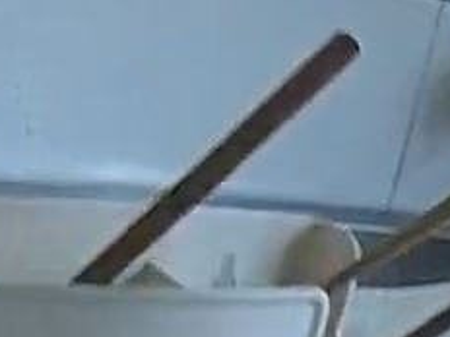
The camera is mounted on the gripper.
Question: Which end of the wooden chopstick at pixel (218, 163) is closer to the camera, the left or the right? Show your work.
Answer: Ends: right (354, 37); left (82, 290)
Axis, left to right (right, down, forward): (0.72, -0.68, -0.14)
Result: The right end.

